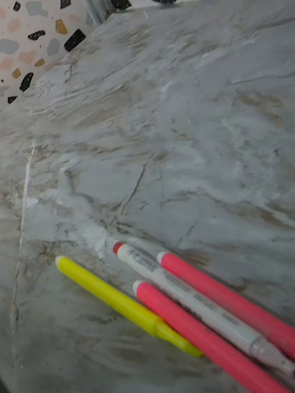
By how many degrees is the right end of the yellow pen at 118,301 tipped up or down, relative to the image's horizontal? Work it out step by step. Ends: right 201,357; left 55,258
Result: Down by 34°
